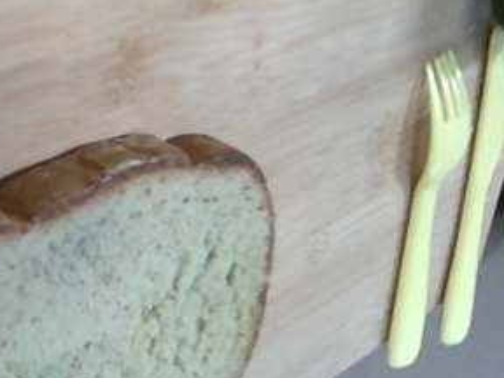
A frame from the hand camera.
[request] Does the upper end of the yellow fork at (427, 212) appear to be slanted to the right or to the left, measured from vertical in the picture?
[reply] Right
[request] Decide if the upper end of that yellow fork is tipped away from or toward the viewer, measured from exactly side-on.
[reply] Toward
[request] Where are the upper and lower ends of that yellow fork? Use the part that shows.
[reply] (462, 51) and (394, 367)
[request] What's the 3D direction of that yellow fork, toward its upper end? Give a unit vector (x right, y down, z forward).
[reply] x=0.03, y=-0.83, z=-0.55
